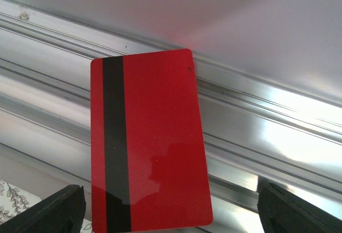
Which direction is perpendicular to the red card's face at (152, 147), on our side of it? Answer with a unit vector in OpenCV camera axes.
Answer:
[-0.04, -0.24, -0.97]
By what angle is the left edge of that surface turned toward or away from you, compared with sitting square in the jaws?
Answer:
Away by 1°.
